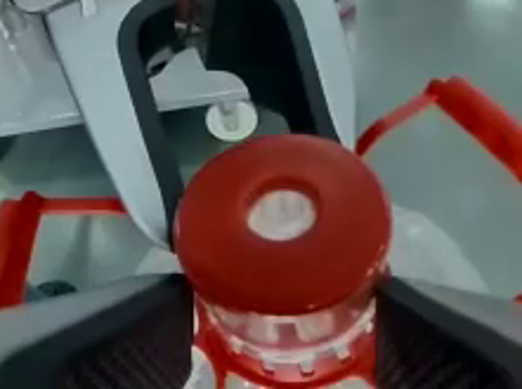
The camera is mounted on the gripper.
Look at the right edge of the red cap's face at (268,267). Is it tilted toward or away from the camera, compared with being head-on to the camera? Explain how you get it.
Normal (right, down, forward): (-0.15, -0.53, -0.84)
Result: toward
